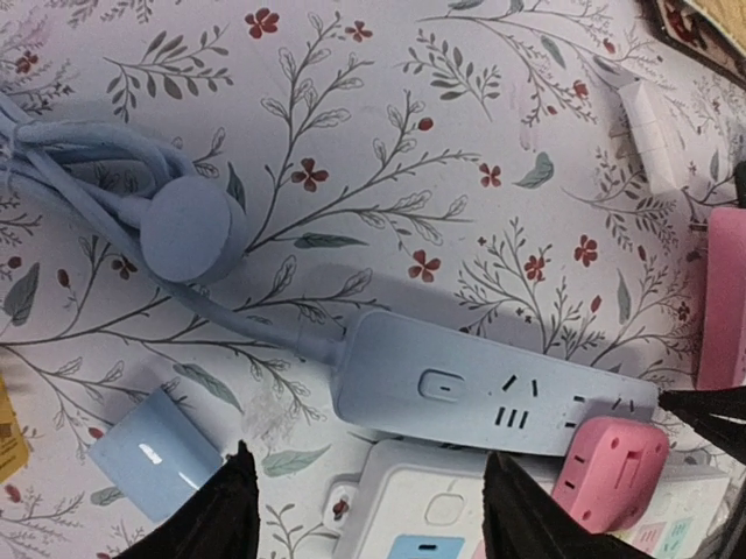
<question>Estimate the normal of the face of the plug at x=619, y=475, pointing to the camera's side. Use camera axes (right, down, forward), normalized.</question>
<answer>[0.23, -0.06, -0.97]</answer>
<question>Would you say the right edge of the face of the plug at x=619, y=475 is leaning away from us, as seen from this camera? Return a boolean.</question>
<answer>True</answer>
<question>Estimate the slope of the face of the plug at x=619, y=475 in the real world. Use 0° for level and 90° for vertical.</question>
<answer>5°</answer>
